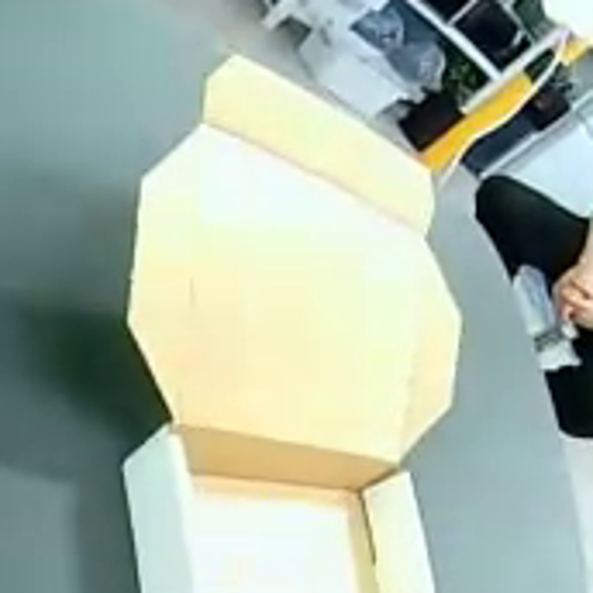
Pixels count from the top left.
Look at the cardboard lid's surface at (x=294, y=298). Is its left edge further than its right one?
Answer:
No
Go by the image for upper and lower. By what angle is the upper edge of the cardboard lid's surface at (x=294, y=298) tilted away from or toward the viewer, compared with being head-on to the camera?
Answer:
Toward the viewer by 6 degrees
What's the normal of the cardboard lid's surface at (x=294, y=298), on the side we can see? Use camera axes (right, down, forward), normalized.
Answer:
[0.73, 0.08, -0.67]
